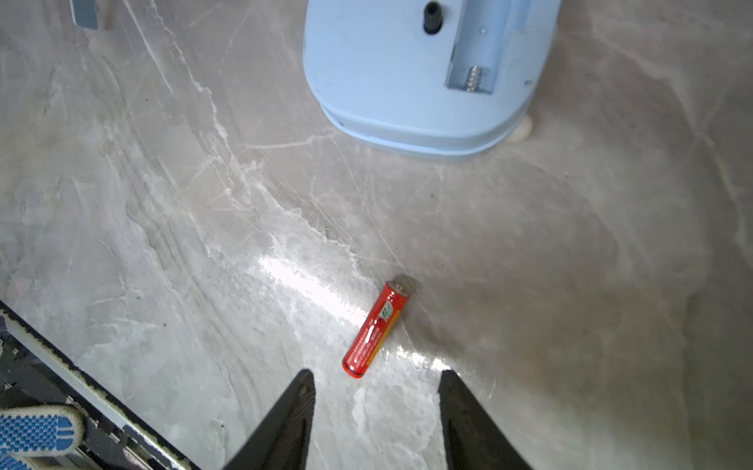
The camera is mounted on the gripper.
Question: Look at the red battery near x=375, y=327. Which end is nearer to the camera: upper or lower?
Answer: The upper end.

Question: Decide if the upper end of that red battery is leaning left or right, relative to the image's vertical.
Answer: Right.

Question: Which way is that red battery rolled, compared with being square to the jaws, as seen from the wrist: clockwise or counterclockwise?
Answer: Clockwise.

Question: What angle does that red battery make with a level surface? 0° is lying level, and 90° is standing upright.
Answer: 4°.

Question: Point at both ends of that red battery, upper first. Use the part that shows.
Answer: x=400, y=284 and x=349, y=374

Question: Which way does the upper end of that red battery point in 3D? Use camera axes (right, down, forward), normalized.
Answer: [0.51, -0.86, -0.08]

